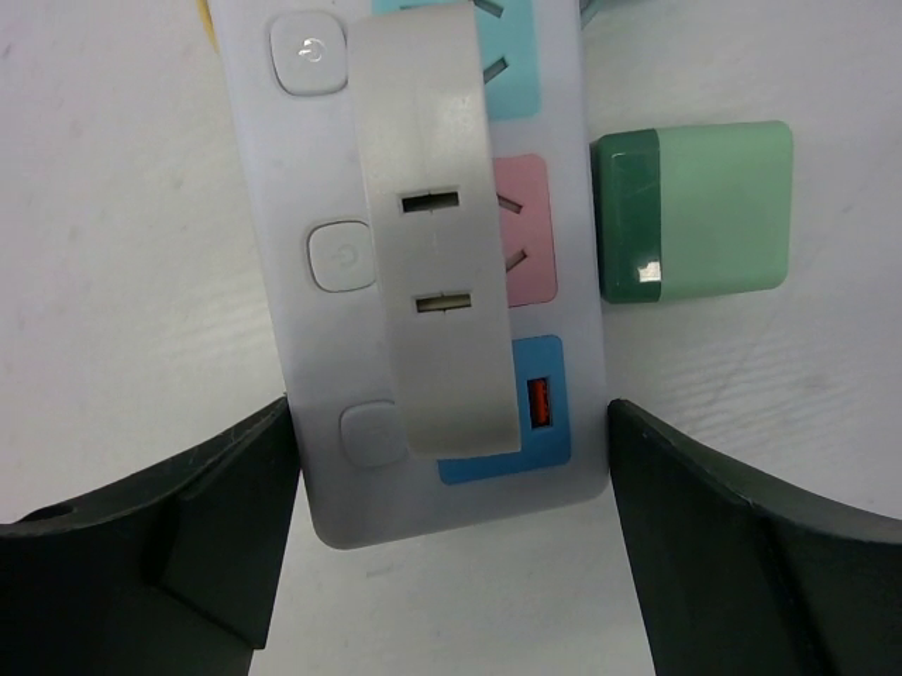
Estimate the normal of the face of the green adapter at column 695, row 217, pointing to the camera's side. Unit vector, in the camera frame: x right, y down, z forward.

x=0.00, y=0.17, z=-0.98

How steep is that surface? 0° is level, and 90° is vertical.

10°

